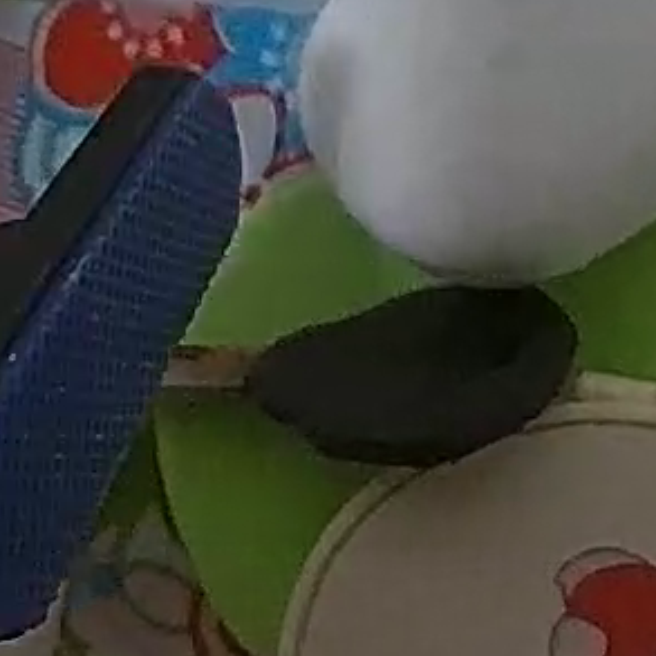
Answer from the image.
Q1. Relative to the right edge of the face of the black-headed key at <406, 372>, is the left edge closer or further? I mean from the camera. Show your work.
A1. Normal (right, down, forward): [-0.39, -0.76, -0.52]
Result: Further

